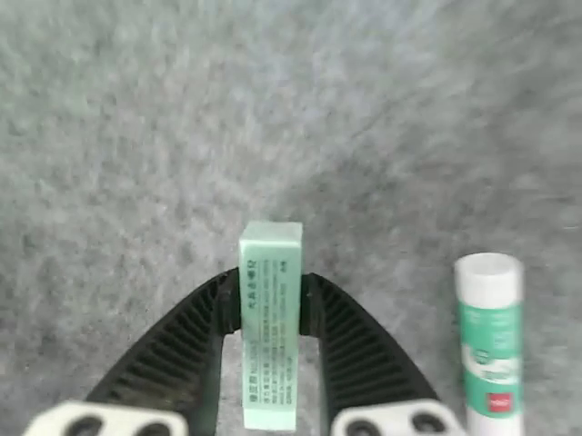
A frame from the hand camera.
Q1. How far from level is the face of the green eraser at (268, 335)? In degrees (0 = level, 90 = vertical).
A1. 4 degrees

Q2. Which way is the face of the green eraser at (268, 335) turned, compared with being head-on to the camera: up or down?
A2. Down

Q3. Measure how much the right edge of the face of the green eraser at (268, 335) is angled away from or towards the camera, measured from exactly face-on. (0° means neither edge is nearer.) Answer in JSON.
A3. {"direction": "towards", "degrees": 6}

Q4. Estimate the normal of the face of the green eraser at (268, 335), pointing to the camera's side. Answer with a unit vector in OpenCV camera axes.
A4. [-0.05, 0.32, -0.95]

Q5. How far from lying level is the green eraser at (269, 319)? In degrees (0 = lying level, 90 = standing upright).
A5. 1 degree

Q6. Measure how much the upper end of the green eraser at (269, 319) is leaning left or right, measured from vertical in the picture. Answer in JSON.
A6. {"direction": "left", "degrees": 1}

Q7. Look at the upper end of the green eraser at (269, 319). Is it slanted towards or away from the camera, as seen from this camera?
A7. Towards

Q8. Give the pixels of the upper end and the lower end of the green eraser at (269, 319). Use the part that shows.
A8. (267, 221) and (271, 431)

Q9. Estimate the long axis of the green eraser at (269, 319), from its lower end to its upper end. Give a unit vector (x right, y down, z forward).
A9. [0.00, -0.95, -0.31]

